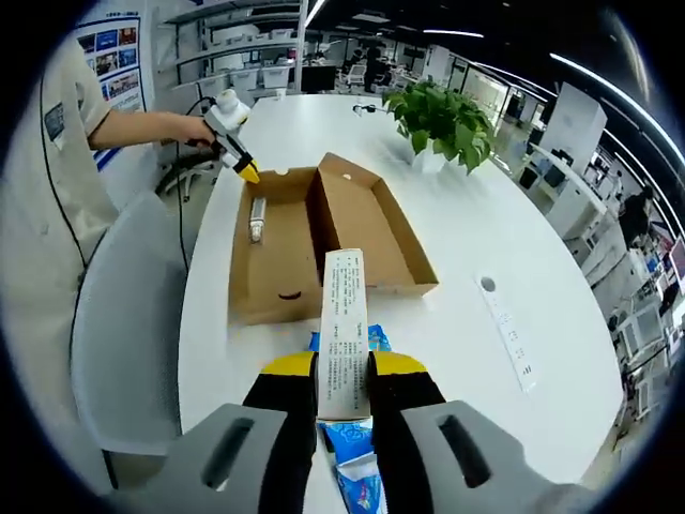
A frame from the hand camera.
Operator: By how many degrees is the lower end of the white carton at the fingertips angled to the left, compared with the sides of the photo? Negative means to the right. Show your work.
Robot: Ends: lower <340, 420>; upper <346, 249>
Result: 2
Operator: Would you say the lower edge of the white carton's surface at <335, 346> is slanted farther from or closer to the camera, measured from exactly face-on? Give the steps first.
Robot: Normal (right, down, forward): (-0.06, -0.63, -0.78)
Result: Closer.
